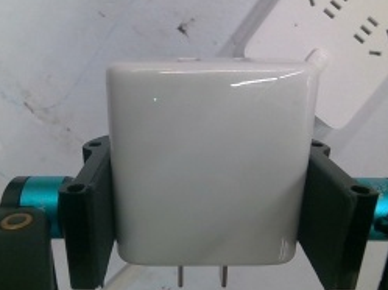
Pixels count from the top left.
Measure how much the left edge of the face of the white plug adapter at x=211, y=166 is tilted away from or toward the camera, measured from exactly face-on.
6 degrees toward.

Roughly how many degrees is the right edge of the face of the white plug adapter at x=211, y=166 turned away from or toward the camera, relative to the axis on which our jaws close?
1 degree toward.

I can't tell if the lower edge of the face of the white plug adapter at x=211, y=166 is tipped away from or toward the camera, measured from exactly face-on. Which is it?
Away.

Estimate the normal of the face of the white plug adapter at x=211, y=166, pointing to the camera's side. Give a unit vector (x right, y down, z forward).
x=0.05, y=0.26, z=-0.96

